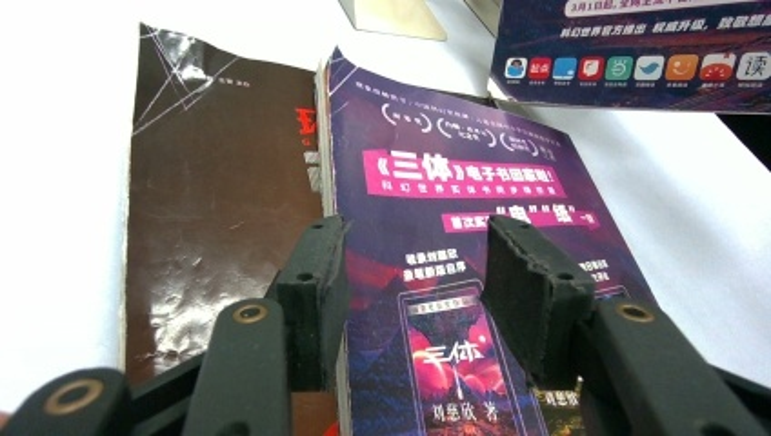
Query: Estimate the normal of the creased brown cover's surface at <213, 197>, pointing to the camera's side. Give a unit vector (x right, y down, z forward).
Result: x=0.42, y=-0.52, z=-0.74
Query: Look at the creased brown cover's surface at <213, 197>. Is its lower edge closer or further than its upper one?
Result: closer
